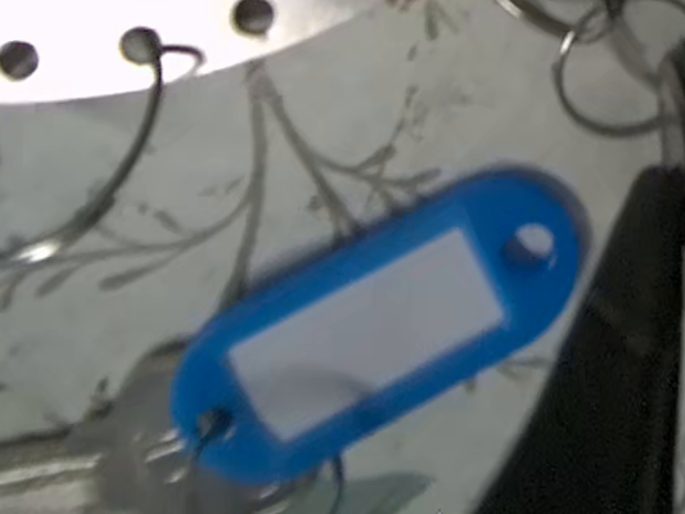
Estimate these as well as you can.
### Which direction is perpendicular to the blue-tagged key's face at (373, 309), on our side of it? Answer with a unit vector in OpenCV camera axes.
[-0.16, 0.58, -0.80]

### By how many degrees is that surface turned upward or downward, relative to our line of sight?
down by 38°

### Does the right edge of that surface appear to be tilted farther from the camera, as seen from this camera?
no

